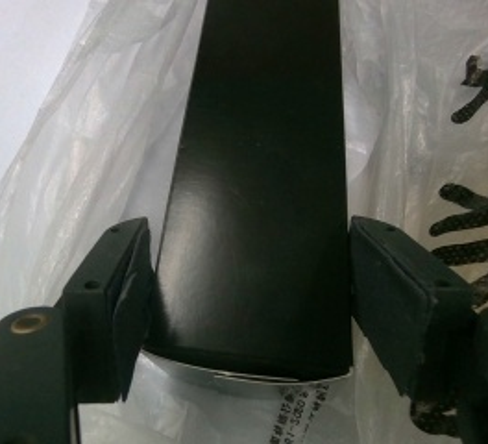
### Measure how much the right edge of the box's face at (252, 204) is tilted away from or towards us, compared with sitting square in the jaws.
2 deg towards us

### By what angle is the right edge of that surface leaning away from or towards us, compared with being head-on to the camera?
4 deg away from us

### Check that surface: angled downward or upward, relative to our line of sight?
upward

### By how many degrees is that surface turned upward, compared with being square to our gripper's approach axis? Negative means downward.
43

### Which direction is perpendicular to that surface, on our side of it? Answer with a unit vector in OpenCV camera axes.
(0.04, -0.42, -0.90)

